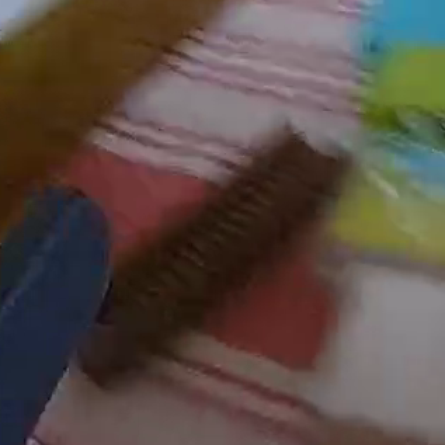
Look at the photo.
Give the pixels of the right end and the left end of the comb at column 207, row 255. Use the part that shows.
column 332, row 139 and column 81, row 369
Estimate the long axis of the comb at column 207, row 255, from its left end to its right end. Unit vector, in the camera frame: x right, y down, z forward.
x=0.68, y=-0.62, z=0.40
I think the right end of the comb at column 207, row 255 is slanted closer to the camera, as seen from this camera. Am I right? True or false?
false
